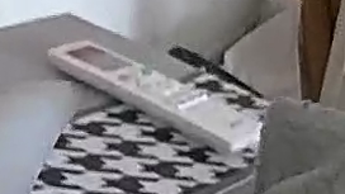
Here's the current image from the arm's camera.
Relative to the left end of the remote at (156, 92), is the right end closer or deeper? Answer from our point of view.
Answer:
Closer
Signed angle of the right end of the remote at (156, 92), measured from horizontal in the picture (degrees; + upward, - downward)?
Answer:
-25
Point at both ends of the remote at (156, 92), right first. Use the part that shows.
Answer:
(259, 143) and (52, 44)
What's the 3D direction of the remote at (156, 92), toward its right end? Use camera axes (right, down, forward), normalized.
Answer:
[0.78, 0.36, -0.50]
